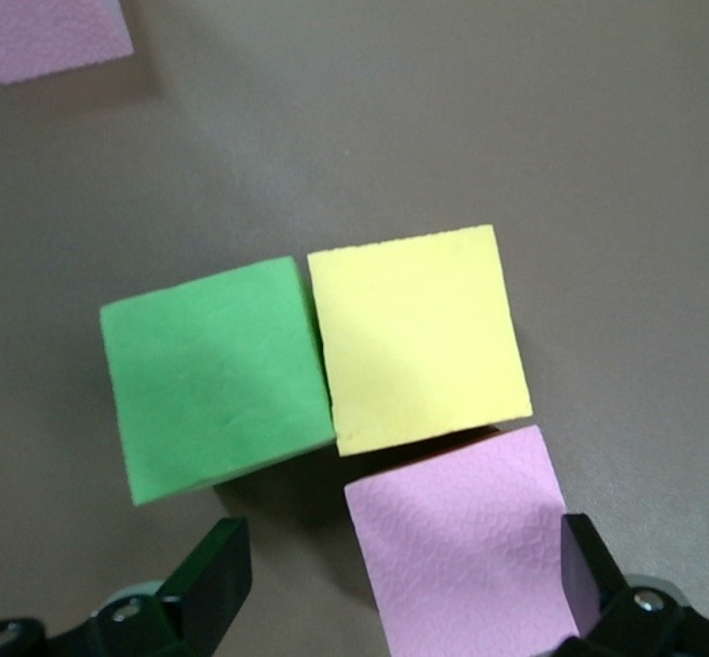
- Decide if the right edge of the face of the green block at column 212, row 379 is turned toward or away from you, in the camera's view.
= toward me
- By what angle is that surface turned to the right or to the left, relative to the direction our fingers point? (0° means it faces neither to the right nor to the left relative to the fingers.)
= 5° to the right
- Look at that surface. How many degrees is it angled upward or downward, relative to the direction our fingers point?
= 18° upward
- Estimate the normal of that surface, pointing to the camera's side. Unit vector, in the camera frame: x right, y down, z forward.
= x=-0.08, y=-0.20, z=-0.98
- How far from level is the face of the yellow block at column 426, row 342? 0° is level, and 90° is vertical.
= 1°
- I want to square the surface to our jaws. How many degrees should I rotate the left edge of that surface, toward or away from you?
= turn it 4° away from me
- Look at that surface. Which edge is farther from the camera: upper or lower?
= the upper edge
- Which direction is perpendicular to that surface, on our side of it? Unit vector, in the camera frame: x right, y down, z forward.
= x=-0.09, y=-0.20, z=-0.98
